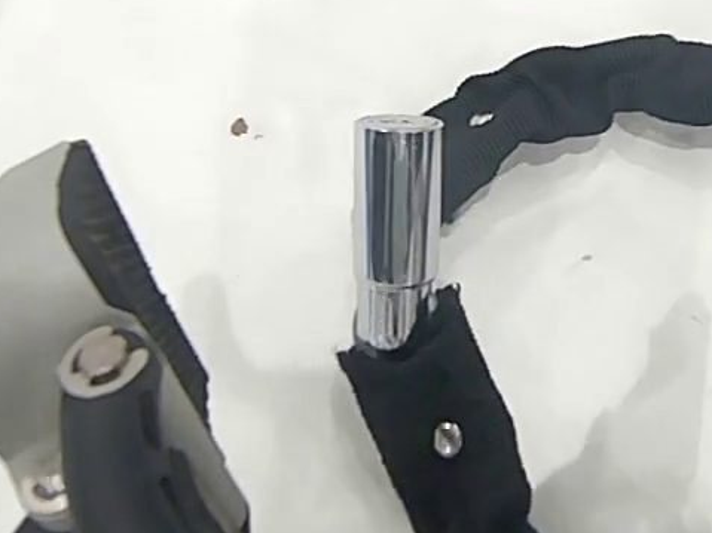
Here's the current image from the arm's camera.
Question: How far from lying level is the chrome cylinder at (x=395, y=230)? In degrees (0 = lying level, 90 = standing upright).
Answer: 36°

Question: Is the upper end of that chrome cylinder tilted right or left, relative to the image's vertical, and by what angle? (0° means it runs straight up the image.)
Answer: right by 3°

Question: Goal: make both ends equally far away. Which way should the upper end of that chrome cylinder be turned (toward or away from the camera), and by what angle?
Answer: turn it away from the camera by 20°

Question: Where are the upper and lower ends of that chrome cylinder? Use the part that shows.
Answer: (x=401, y=114) and (x=389, y=349)

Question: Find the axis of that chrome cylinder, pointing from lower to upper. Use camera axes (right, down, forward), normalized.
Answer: (0.02, -0.92, -0.38)

